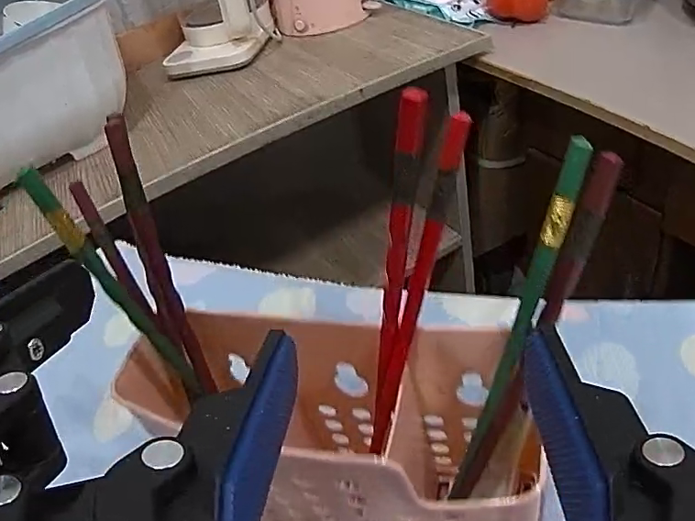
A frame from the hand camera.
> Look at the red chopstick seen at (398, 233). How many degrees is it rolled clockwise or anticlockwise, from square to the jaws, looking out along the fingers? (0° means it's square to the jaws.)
6 degrees clockwise.
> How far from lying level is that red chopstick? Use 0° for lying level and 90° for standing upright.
71 degrees.
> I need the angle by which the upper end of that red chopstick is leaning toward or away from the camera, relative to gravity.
8 degrees away.
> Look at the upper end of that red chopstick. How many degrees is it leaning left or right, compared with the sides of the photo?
6 degrees right.
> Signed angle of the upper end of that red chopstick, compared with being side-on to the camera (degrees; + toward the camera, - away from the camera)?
36
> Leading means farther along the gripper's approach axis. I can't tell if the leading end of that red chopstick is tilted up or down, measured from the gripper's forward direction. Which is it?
Down.
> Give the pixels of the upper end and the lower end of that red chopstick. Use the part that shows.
(414, 87) and (383, 379)
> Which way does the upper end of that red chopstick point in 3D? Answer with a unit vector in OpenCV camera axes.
x=0.04, y=-0.81, z=-0.59
